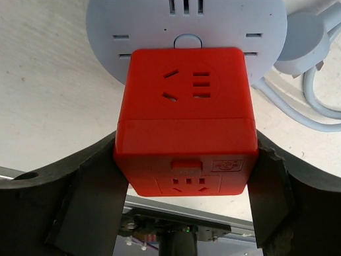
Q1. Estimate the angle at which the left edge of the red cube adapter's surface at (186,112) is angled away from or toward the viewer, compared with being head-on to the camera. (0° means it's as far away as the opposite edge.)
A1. 3° away

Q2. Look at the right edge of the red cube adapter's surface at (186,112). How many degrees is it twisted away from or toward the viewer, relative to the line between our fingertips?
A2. 0°

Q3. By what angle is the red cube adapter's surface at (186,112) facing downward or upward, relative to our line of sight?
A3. 29° up

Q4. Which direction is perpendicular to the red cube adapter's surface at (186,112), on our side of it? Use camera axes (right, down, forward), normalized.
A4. [-0.10, -0.43, -0.90]

